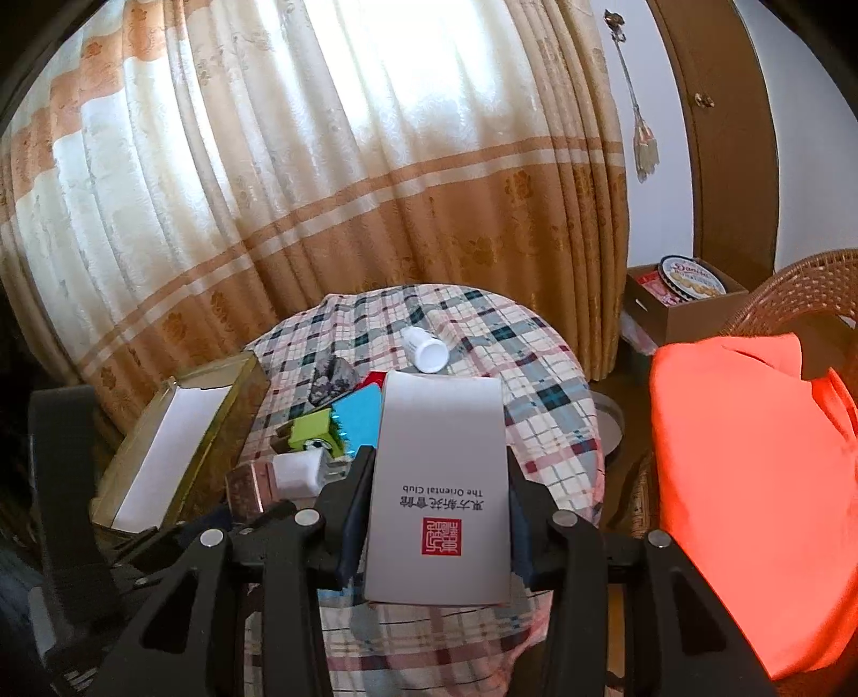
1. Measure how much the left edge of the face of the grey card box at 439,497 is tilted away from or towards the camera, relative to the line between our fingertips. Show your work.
Normal (right, down, forward): (0.01, -0.66, -0.75)
Line between the fingertips: (1.00, 0.00, -0.01)
Result: 1° towards the camera
